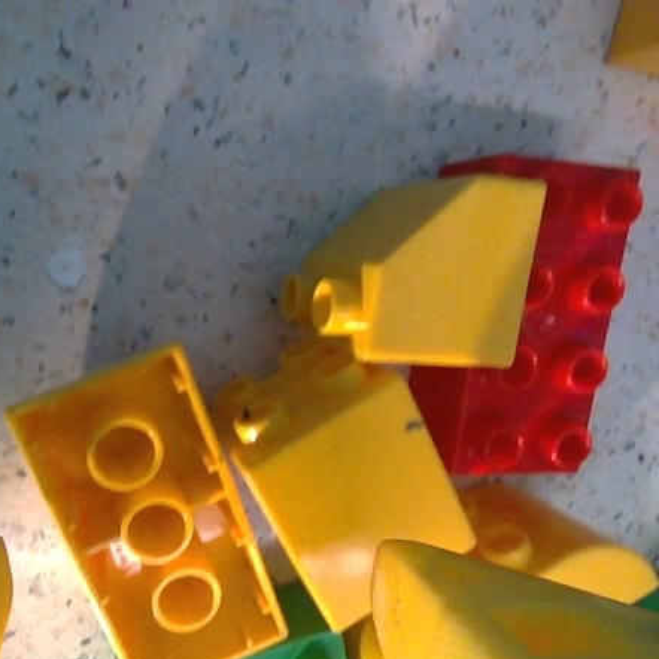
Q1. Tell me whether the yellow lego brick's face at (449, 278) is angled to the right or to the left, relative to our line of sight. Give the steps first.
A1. Normal (right, down, forward): x=0.39, y=0.15, z=-0.91
Result: To the right

